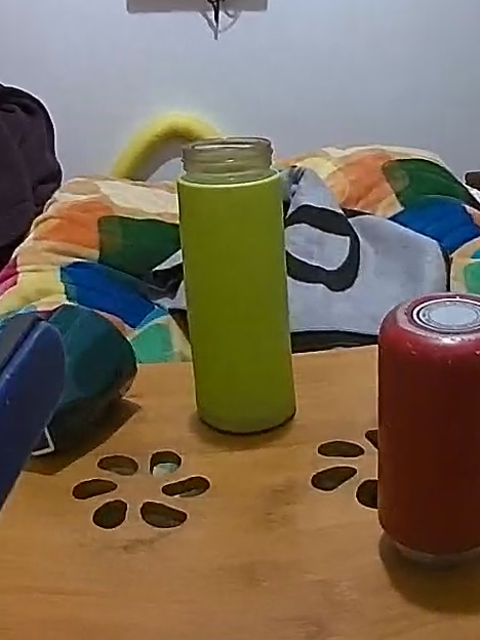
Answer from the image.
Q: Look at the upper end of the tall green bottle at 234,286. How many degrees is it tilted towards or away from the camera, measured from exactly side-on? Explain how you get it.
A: Ends: upper 222,138; lower 250,432
Axis, lower to upper (right, down, forward): x=-0.08, y=-0.91, z=-0.40
Result: towards the camera by 22°
